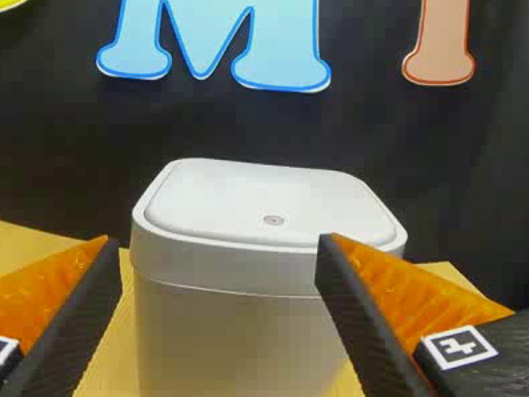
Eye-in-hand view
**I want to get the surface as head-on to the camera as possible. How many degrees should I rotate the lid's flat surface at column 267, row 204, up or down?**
Turn it down by 69 degrees.

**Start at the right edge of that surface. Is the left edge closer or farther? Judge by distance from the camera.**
Closer.

